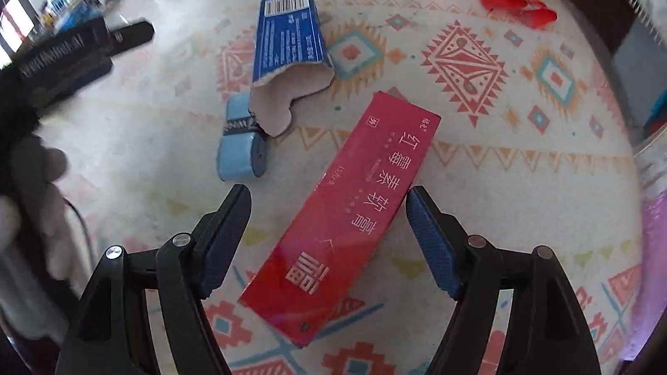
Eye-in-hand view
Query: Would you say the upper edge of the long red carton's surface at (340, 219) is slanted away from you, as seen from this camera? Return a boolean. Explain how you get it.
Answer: Normal (right, down, forward): [-0.09, -0.28, -0.96]
Result: true
